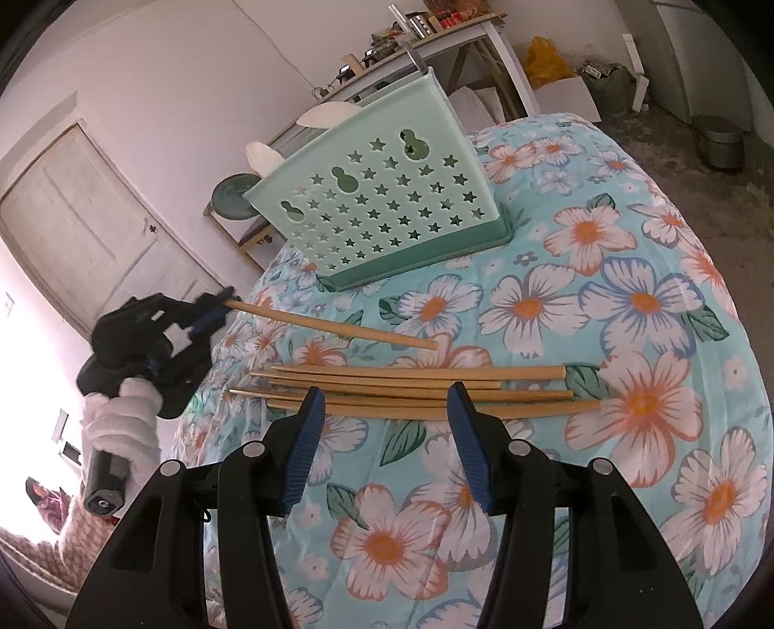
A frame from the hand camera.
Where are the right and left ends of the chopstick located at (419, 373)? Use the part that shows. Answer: (565, 371) and (272, 366)
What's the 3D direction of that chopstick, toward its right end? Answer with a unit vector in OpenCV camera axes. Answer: x=0.83, y=-0.08, z=-0.55
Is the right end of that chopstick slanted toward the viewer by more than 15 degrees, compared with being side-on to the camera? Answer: yes
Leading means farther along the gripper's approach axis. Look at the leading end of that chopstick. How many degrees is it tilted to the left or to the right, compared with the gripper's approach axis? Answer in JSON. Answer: {"direction": "left", "degrees": 57}
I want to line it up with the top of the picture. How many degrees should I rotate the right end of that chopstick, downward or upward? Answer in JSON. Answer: {"turn": "up", "degrees": 1}
